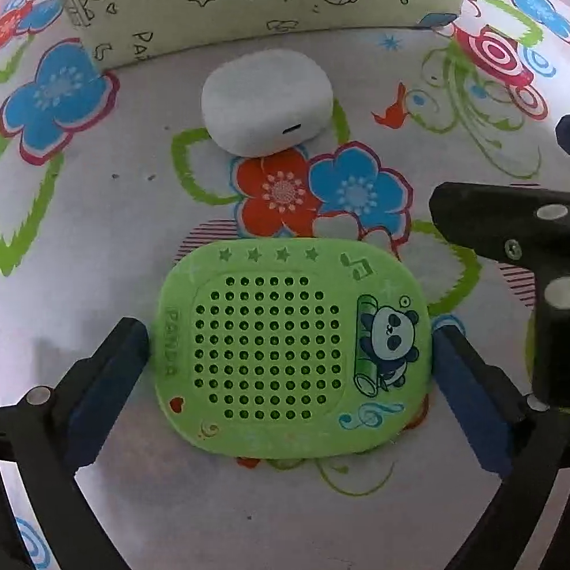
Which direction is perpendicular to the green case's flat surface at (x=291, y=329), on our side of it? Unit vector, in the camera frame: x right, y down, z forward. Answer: [-0.01, -0.20, -0.98]
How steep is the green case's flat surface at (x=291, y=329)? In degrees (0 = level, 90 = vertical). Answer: 1 deg
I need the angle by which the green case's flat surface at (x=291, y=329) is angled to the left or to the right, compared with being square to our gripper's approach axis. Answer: Left by 2 deg
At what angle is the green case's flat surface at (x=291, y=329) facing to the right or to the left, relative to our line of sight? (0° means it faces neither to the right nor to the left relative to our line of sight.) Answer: 0 deg
